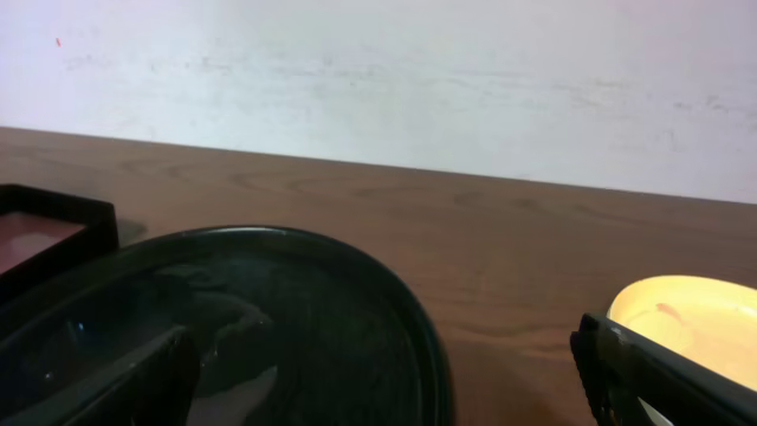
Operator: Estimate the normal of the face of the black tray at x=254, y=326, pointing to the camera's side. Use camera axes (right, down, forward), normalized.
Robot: x=0.02, y=-0.86, z=-0.51
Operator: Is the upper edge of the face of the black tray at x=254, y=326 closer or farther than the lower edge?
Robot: farther
